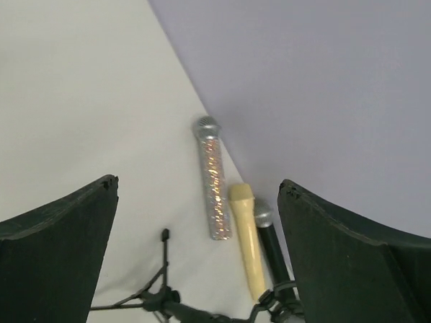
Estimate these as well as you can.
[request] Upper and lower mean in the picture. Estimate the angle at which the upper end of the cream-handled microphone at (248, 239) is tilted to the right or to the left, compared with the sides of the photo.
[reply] 10 degrees to the left.
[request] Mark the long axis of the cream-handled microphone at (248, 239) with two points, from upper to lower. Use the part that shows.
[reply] (238, 184) and (259, 300)
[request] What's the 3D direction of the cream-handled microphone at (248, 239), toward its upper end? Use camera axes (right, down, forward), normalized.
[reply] (-0.18, -0.98, -0.05)
